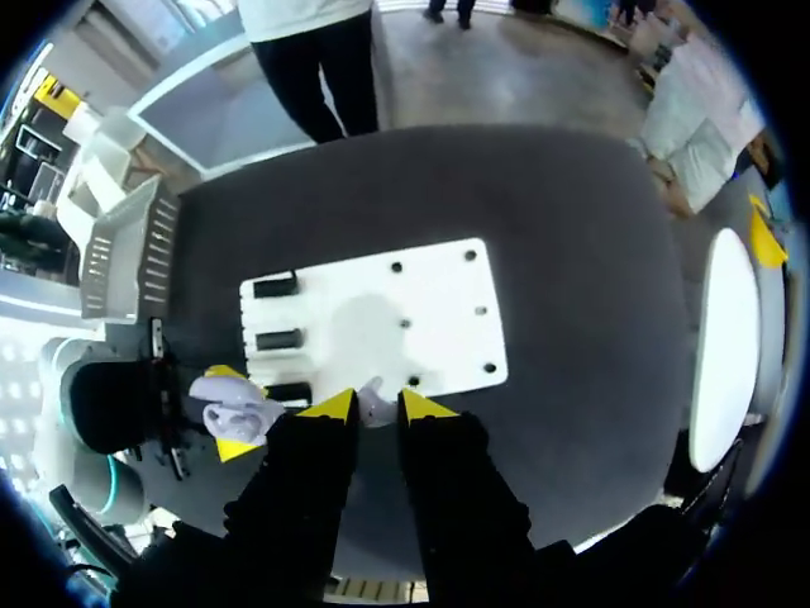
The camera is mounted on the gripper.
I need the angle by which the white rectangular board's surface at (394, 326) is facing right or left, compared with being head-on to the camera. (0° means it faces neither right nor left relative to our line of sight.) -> 6° left
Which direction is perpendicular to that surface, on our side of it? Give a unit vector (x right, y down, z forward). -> [-0.06, -0.09, -0.99]
